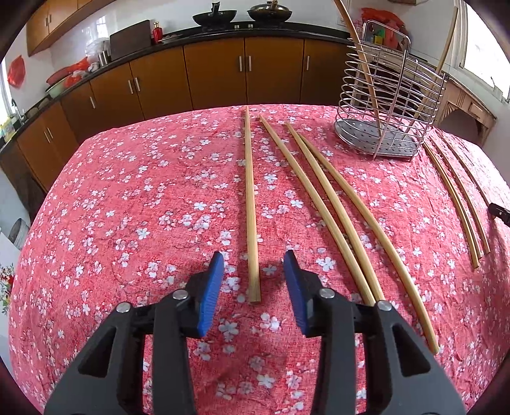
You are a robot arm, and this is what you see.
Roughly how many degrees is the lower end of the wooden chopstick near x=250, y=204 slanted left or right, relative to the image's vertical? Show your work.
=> Ends: lower x=255, y=302; upper x=246, y=105
Result: Right by 2°.
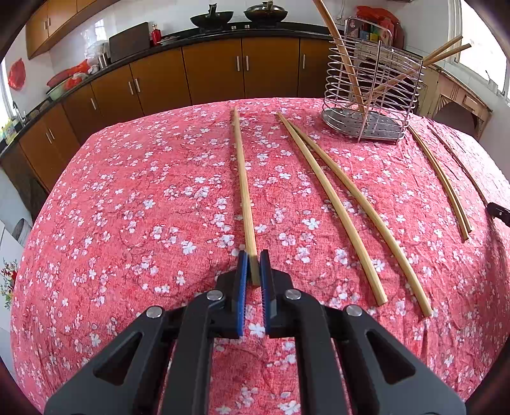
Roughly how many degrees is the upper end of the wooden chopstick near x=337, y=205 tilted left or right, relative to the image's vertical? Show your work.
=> Ends: upper x=278, y=112; lower x=382, y=304
Result: Left by 29°.
